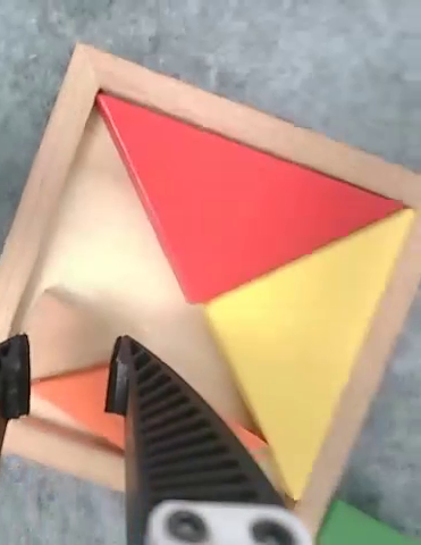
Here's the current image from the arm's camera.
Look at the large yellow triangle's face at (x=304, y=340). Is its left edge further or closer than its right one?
closer
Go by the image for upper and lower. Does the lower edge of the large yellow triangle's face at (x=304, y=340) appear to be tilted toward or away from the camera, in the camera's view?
away from the camera
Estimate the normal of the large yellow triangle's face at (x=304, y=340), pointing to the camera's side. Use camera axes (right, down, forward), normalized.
[0.30, 0.07, -0.95]
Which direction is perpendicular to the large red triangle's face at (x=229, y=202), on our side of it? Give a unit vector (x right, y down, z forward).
[0.31, 0.06, -0.95]
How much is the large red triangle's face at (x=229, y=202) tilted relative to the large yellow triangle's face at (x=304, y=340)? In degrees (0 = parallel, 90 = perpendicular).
1°
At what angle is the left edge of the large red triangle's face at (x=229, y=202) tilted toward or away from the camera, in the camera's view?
toward the camera by 20°
